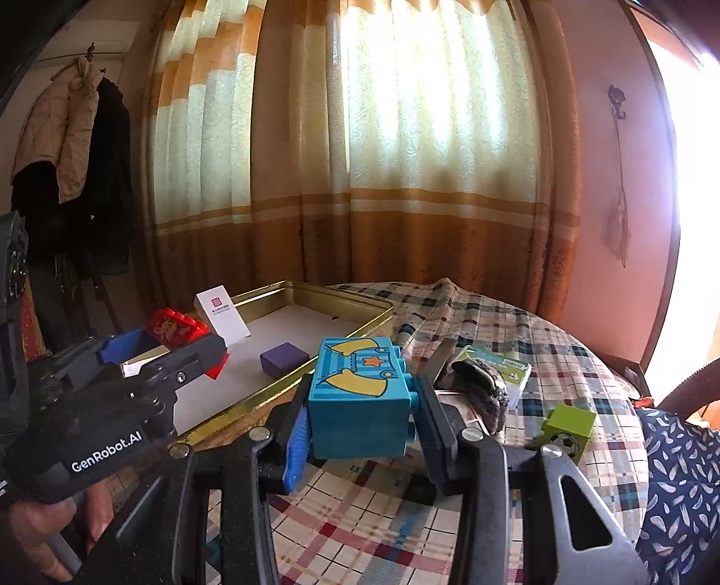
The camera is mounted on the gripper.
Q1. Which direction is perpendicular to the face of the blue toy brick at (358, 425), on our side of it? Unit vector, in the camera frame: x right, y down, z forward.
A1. x=0.01, y=0.21, z=-0.98

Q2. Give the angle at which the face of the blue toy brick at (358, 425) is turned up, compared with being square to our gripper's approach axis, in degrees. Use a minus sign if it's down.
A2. -1

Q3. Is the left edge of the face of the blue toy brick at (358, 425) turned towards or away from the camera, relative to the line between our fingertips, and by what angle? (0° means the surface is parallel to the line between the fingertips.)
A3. 1° towards

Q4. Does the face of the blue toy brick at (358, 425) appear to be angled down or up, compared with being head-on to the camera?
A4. Down

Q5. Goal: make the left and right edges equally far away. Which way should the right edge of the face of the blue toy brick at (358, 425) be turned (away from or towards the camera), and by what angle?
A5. 0°

